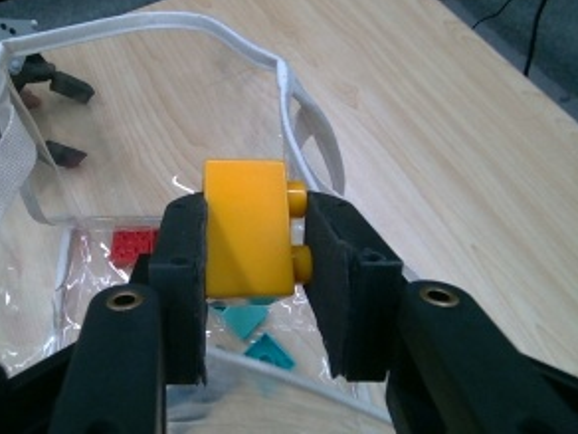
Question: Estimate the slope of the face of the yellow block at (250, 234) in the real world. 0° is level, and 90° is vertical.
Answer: 10 degrees

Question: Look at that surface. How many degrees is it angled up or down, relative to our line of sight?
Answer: Up by 13 degrees

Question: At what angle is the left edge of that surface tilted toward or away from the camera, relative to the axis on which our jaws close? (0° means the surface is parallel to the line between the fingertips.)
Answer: Away by 2 degrees

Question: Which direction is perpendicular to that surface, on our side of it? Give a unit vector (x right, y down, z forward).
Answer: (0.12, -0.26, -0.96)

